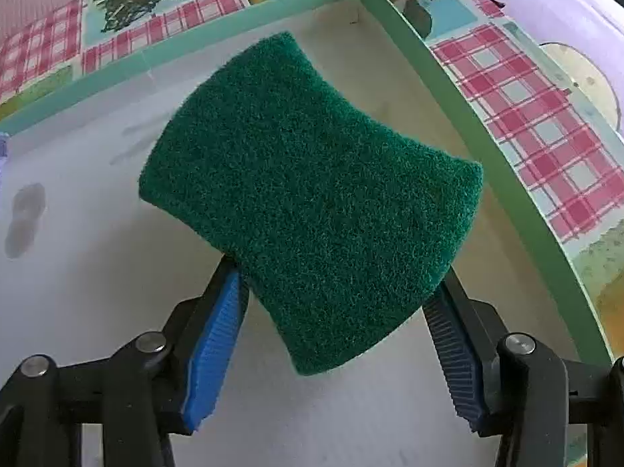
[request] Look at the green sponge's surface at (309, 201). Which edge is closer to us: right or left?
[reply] right
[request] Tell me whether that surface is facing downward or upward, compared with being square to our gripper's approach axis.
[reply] up
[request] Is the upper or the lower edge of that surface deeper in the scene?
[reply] upper
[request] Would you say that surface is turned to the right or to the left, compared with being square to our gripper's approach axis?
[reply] left
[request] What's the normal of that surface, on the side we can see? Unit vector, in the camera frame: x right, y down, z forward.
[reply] x=-0.24, y=-0.16, z=-0.96
